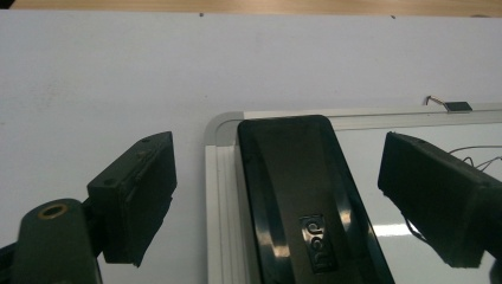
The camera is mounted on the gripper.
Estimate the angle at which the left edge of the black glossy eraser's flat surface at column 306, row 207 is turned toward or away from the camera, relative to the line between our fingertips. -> 3 degrees toward the camera.
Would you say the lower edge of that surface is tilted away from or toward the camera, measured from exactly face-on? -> Toward the camera.
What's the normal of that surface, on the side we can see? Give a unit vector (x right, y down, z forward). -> [0.06, -0.56, -0.83]
